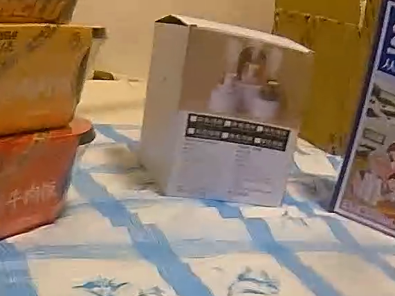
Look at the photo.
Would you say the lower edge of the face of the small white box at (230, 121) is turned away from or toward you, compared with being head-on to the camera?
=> Away
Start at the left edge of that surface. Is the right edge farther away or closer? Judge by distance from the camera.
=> Farther away
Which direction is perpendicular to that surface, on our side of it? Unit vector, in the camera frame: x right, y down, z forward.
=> (0.27, 0.25, -0.93)
